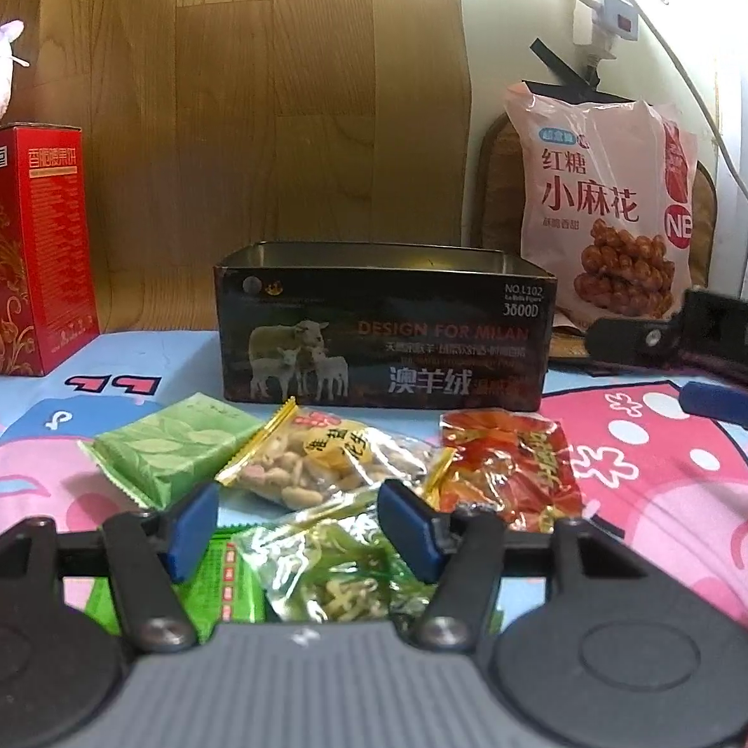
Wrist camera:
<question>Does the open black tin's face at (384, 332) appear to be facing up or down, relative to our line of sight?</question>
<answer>down</answer>
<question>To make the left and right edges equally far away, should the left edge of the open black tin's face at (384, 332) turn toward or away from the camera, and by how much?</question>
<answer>turn it away from the camera by 2 degrees</answer>
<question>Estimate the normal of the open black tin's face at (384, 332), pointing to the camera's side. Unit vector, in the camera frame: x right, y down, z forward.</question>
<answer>x=0.02, y=0.38, z=-0.92</answer>
